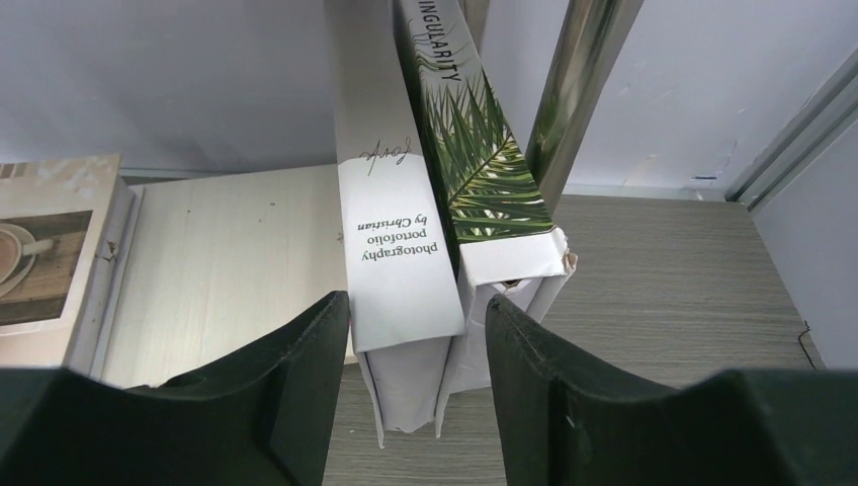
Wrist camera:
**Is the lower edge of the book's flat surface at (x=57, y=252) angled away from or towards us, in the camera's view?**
towards us

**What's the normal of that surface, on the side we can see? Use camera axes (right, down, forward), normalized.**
[0.05, -0.56, -0.82]

